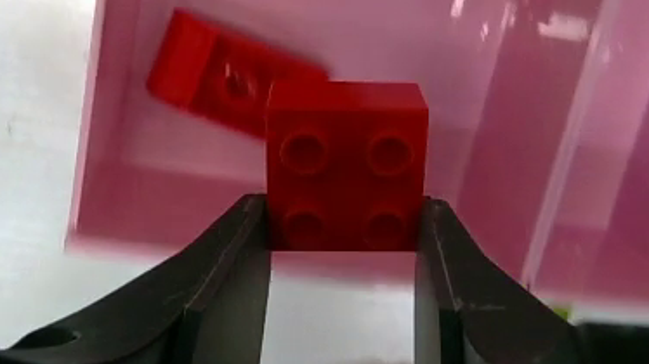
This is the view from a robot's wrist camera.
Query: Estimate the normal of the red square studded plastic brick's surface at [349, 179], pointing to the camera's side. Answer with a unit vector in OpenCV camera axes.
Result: (-0.02, 0.39, -0.92)
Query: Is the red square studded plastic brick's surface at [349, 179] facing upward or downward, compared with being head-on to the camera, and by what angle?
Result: Downward by 23 degrees.
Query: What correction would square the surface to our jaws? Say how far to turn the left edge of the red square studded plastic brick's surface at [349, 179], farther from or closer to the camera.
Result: Turn it farther from the camera by 2 degrees.
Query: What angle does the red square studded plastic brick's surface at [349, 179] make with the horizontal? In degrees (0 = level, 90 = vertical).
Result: 9 degrees.
